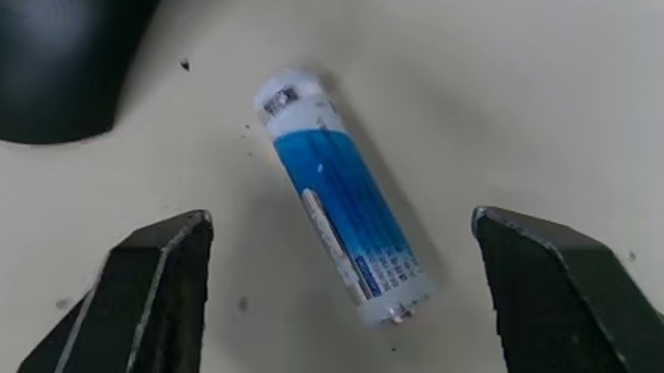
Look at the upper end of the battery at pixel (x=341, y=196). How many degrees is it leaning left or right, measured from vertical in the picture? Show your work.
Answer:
Ends: upper (x=279, y=74); lower (x=405, y=320)
Result: left by 27°
